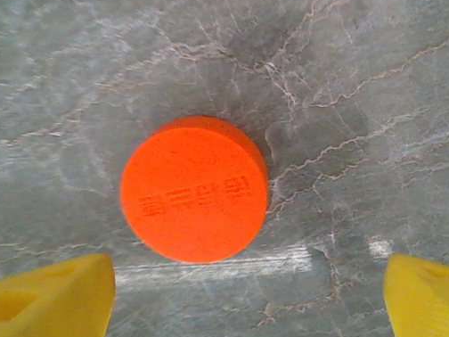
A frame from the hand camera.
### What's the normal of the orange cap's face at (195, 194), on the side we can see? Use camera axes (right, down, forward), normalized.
x=-0.10, y=0.32, z=-0.94

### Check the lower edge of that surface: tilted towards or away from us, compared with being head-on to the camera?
away from us

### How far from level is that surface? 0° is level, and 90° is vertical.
1°

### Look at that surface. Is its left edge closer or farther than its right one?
farther

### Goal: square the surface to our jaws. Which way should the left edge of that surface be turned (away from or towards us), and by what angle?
turn it 2° towards us

